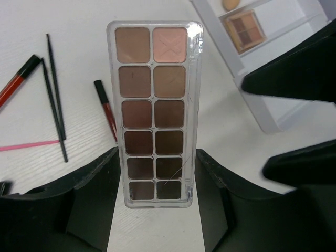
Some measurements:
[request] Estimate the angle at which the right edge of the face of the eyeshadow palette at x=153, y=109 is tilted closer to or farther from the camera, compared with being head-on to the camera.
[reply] Farther by 1 deg.
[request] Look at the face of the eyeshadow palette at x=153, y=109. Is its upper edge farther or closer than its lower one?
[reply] Closer.
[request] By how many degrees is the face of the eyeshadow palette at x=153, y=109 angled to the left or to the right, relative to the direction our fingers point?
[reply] Right by 5 deg.
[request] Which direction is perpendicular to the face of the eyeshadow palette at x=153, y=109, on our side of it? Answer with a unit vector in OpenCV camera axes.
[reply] x=0.08, y=0.36, z=-0.93
